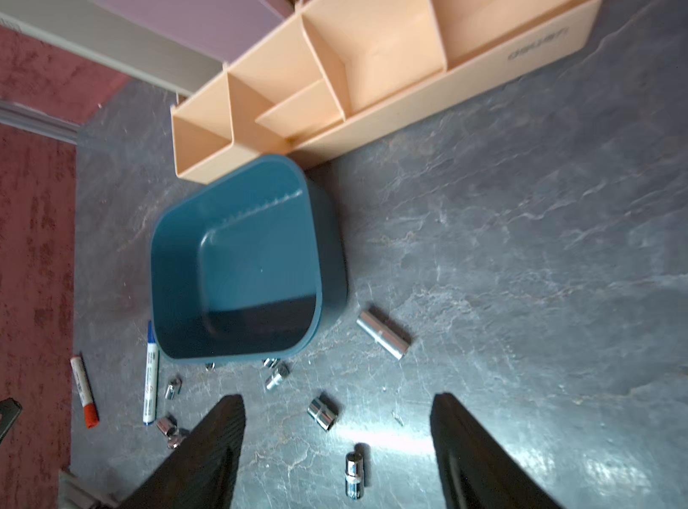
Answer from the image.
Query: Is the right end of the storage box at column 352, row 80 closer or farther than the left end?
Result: closer
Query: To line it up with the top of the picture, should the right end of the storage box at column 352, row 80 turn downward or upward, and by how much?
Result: turn it 16° down
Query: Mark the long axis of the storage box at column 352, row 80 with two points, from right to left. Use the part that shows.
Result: column 599, row 10 and column 159, row 135
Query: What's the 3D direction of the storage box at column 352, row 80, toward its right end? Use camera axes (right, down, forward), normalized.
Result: [0.96, -0.08, -0.27]
